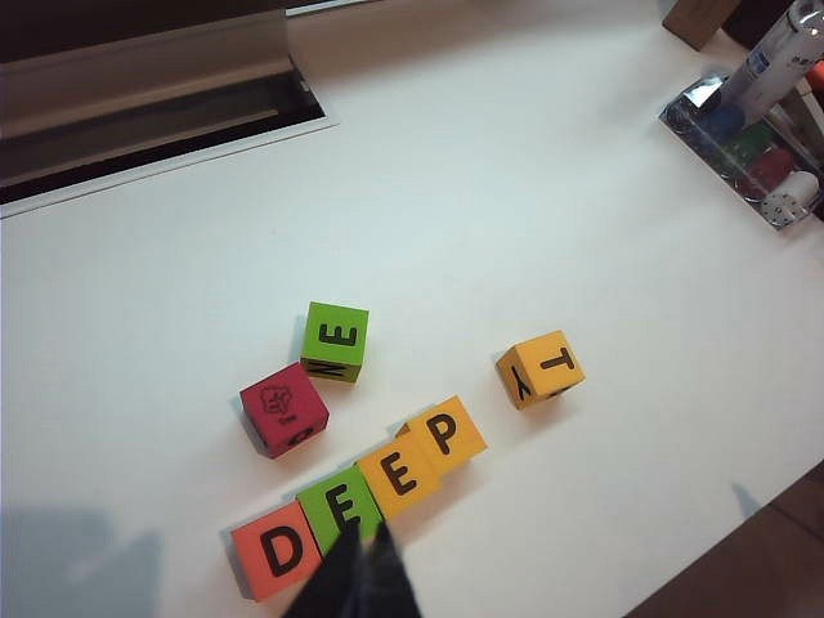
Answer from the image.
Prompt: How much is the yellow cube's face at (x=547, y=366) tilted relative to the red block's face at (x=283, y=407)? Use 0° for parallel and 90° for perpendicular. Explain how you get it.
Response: Normal (right, down, forward): x=0.19, y=-0.39, z=-0.90
Other normal: x=0.18, y=-0.38, z=-0.91
Result: 1 degree

